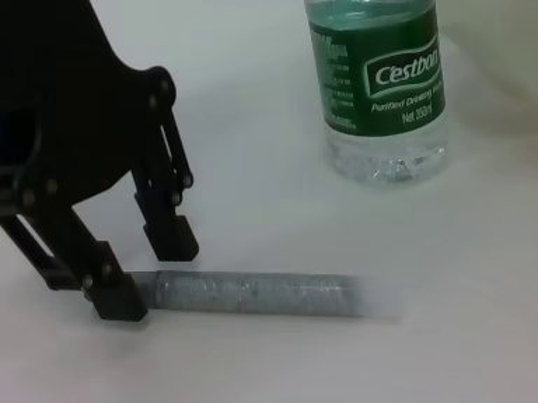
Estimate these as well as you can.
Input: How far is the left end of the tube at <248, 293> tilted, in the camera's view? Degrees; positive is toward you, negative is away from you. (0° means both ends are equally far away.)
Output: -18
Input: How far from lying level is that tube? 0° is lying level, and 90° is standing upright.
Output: 0 degrees
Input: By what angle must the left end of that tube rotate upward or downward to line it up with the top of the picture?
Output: turn it downward by 1 degree
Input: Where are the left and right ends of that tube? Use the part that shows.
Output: <130, 292> and <365, 295>
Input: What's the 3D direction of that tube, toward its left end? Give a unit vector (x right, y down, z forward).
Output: [-0.96, 0.01, 0.29]
